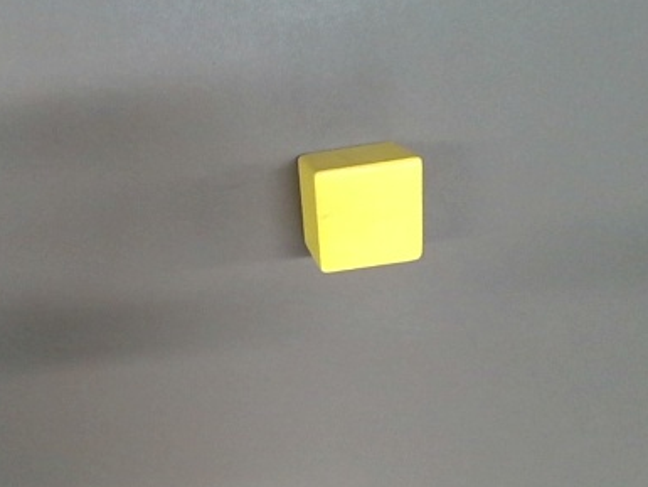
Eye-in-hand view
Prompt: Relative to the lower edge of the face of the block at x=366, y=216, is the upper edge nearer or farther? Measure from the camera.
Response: nearer

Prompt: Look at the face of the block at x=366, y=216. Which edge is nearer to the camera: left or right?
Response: the left edge

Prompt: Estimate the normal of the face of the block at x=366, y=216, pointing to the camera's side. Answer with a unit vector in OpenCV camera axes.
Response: x=0.18, y=0.24, z=-0.95

